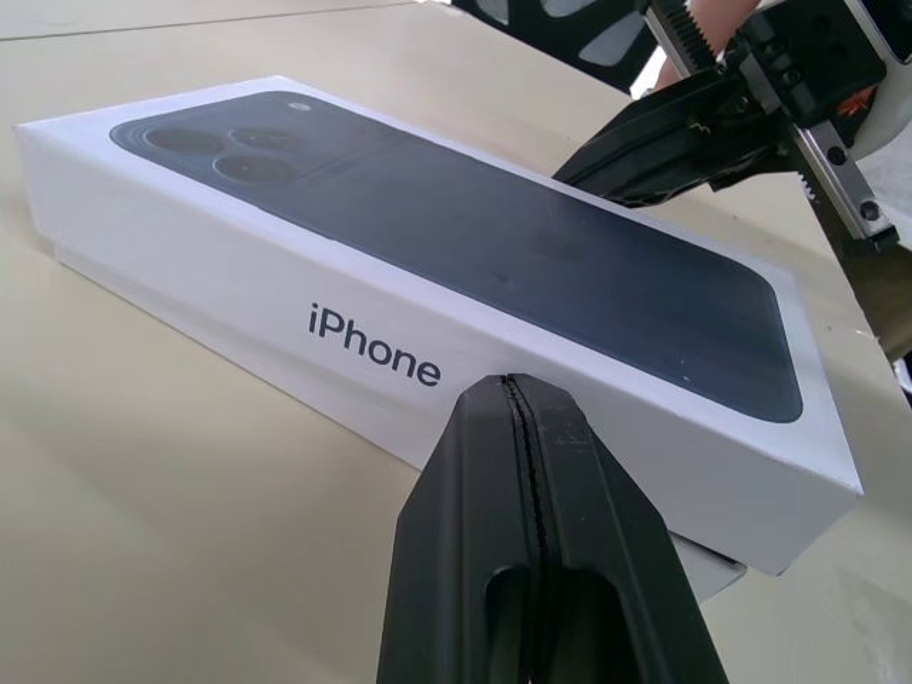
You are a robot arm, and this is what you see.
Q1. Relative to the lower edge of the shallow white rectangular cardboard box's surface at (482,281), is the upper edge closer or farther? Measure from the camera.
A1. farther

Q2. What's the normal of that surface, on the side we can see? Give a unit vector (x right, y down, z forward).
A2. (0.26, -0.80, -0.55)

